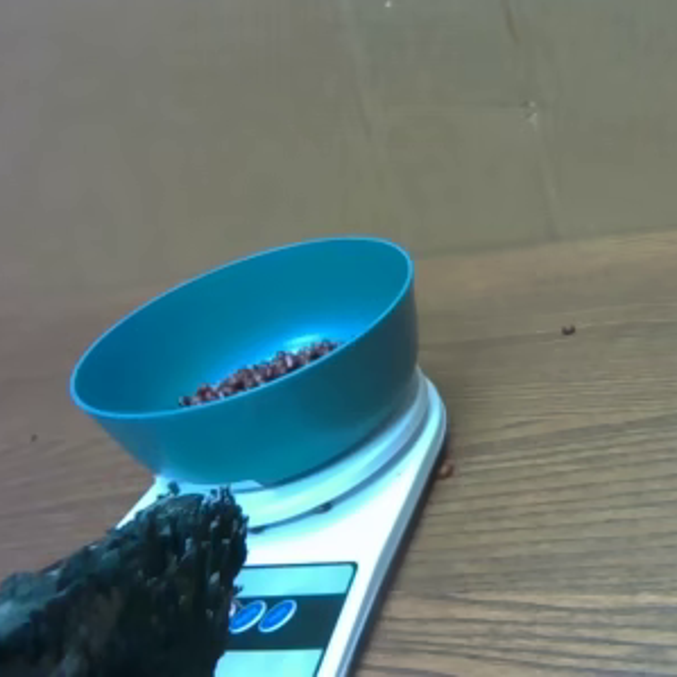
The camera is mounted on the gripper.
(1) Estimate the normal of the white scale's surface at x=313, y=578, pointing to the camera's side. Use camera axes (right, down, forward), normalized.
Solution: (-0.33, -0.79, -0.51)
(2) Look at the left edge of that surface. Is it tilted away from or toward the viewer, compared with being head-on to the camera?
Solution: Away
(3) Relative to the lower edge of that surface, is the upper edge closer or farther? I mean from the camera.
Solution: Farther
